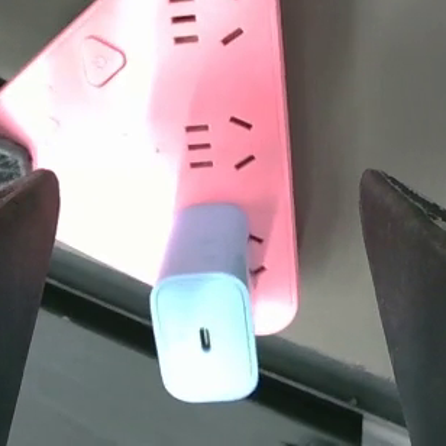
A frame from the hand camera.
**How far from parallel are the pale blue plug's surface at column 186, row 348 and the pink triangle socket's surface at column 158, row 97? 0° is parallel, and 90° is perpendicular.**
2°

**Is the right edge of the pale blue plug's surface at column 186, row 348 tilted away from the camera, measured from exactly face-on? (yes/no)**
no

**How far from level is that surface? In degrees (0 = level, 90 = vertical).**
15°

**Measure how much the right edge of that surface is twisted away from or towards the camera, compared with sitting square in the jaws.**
7° towards the camera

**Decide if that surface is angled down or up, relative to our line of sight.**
down

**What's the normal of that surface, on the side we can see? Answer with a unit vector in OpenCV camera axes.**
[-0.11, 0.49, -0.87]

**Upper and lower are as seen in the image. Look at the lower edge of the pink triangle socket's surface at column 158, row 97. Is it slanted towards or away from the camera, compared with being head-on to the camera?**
away from the camera

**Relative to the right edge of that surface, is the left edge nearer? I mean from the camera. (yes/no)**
no

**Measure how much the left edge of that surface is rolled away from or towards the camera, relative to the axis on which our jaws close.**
6° away from the camera

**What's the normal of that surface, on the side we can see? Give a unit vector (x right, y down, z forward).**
[-0.09, 0.47, -0.88]

